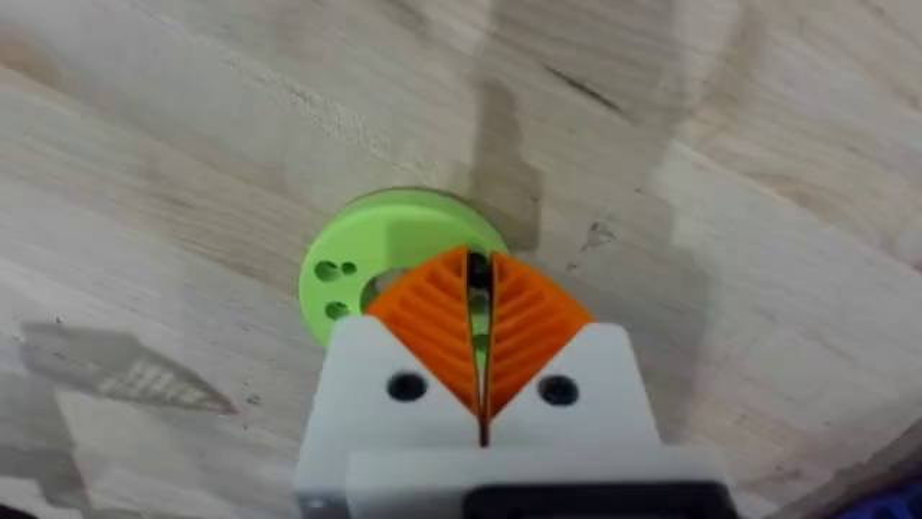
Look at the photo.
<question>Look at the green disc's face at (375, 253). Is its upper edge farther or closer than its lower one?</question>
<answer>closer</answer>
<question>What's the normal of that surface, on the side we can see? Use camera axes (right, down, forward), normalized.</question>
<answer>x=-0.06, y=0.47, z=-0.88</answer>
